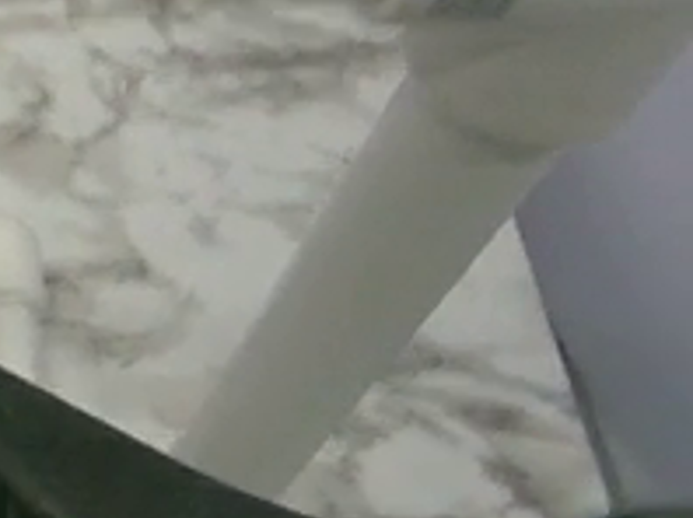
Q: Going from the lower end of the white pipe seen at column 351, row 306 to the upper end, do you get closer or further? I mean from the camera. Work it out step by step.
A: Ends: upper column 487, row 117; lower column 221, row 486
Axis, lower to upper (right, down, forward): (0.36, -0.58, -0.73)
Result: Closer.
